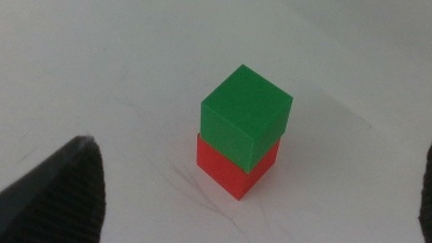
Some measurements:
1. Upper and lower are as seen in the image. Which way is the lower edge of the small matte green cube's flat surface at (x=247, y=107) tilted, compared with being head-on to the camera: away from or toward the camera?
Toward the camera
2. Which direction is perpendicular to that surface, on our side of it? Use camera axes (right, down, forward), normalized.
(0.01, -0.48, -0.88)
